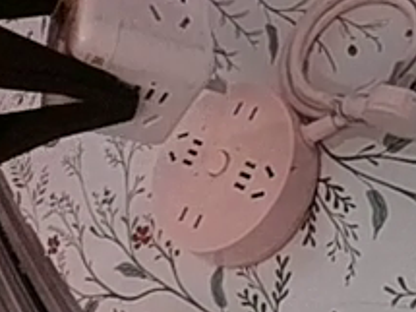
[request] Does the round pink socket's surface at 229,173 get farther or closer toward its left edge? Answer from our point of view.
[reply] Farther.
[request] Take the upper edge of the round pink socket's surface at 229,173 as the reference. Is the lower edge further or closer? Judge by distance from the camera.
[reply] Closer.
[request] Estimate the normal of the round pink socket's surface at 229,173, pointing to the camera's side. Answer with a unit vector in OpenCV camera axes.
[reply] (-0.59, -0.42, -0.69)
